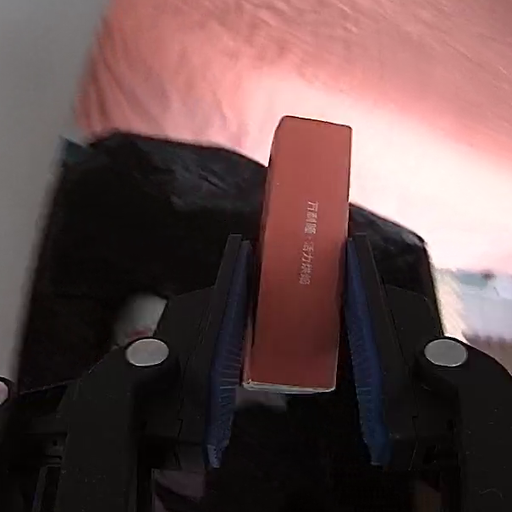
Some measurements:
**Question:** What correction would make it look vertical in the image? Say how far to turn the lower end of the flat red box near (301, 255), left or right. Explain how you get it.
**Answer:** Ends: lower (289, 392); upper (313, 118)
Result: Turn it 5° right

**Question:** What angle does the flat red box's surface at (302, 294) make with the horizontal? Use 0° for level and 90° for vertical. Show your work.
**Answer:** Normal (right, down, forward): x=0.03, y=-0.13, z=-0.99
Up: x=0.48, y=-0.38, z=-0.79
Result: 33°

